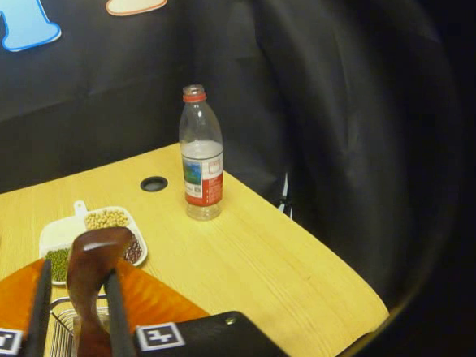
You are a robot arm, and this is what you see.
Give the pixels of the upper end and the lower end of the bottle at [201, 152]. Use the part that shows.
[191, 84] and [204, 219]
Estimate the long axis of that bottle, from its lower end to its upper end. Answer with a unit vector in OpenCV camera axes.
[-0.02, -0.93, -0.37]
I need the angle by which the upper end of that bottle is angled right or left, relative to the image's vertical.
left by 6°
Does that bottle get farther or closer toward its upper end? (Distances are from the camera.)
closer
